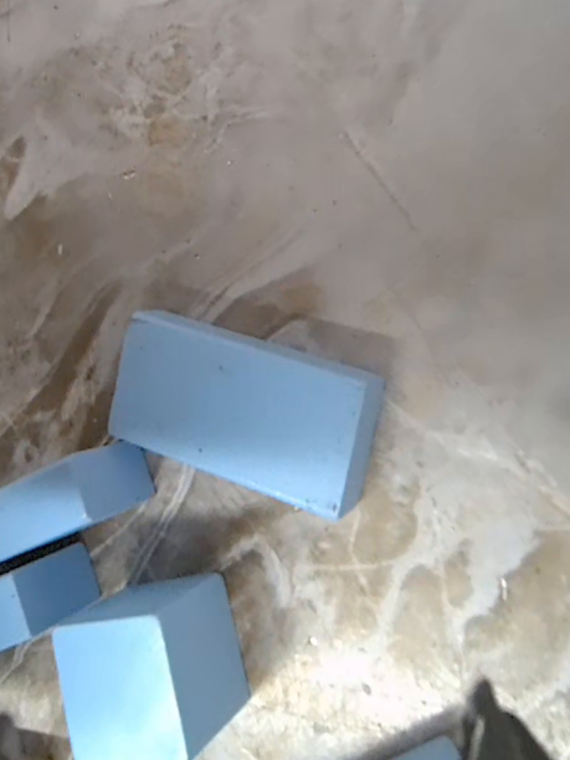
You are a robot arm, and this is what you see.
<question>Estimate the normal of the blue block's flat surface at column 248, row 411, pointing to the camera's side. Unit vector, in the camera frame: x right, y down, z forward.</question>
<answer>[-0.39, 0.07, -0.92]</answer>
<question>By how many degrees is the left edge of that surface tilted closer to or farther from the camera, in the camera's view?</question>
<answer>farther from the camera by 25 degrees</answer>
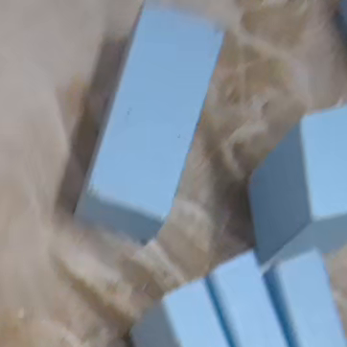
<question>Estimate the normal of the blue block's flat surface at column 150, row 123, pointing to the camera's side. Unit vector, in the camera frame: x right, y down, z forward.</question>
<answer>[0.35, -0.46, -0.82]</answer>
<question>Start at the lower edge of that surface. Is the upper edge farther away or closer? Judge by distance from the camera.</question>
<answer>farther away</answer>
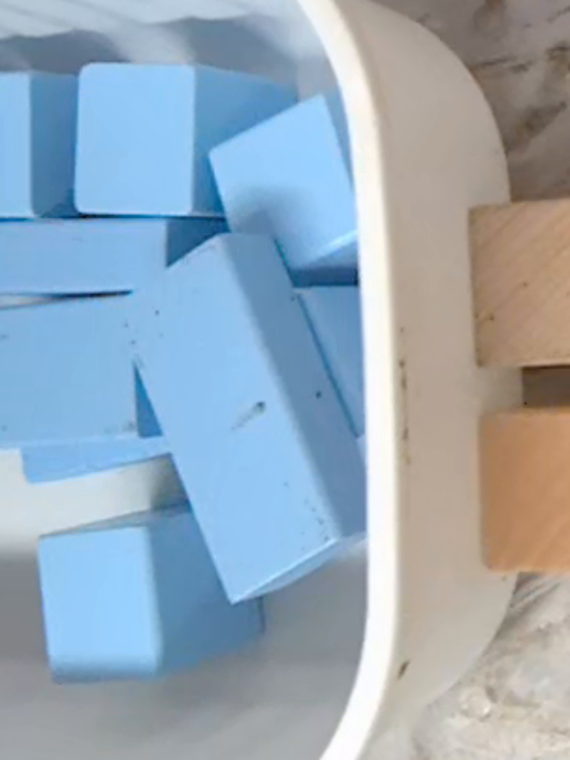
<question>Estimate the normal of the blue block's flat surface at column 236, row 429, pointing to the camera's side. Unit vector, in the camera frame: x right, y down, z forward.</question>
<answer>[-0.61, 0.10, -0.79]</answer>
